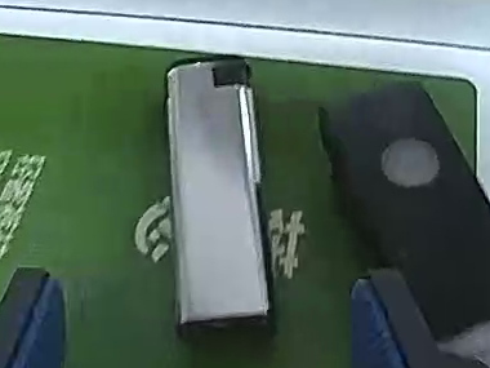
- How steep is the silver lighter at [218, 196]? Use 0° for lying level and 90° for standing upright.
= 1°
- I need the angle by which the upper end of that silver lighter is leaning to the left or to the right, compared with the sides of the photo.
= 4° left
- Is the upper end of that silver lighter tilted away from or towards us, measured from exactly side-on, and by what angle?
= 35° away
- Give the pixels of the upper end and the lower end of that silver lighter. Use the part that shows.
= [209, 60] and [228, 332]
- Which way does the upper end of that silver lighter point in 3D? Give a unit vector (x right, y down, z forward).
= x=-0.08, y=-0.82, z=0.57
